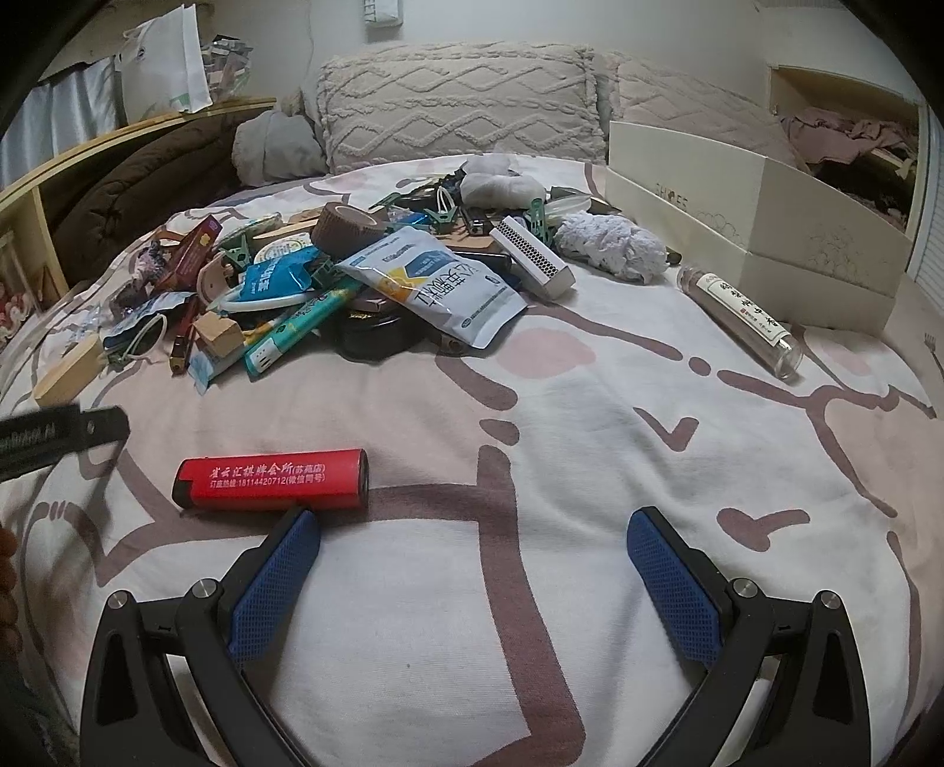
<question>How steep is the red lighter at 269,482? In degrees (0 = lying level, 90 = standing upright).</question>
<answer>1°</answer>
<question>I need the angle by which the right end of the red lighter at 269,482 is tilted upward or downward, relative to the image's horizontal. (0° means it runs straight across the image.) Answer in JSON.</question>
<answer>{"direction": "up", "degrees": 2}</answer>
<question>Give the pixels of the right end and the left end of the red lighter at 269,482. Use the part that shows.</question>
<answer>369,477 and 171,484</answer>
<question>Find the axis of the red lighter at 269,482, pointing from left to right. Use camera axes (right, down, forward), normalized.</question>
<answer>x=0.99, y=-0.10, z=0.04</answer>
